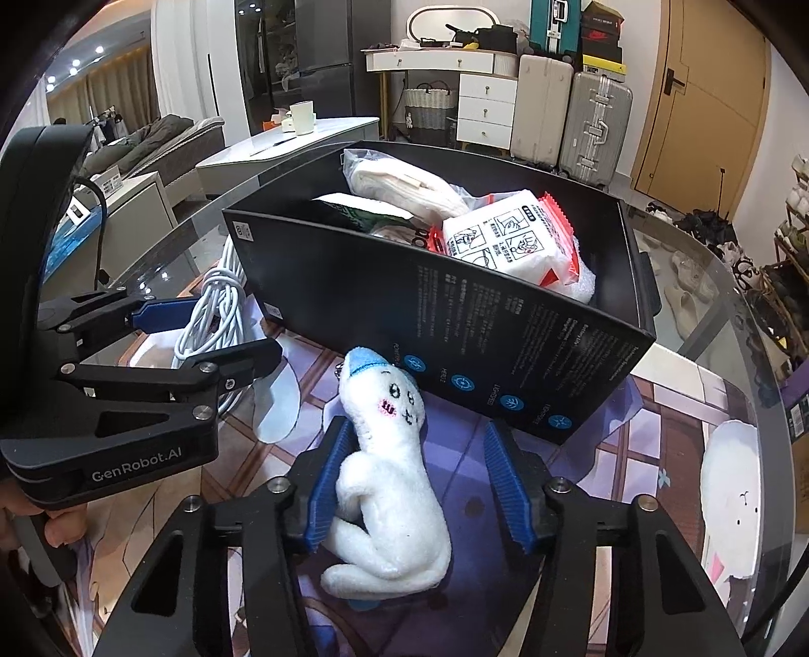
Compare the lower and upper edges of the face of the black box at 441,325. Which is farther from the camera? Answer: the lower edge
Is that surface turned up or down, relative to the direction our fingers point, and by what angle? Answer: down by 35 degrees
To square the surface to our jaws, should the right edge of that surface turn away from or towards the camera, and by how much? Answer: turn it away from the camera by 26 degrees
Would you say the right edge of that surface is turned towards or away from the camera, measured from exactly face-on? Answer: towards the camera
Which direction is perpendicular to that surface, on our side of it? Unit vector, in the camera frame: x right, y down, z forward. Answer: x=-0.46, y=0.65, z=-0.60
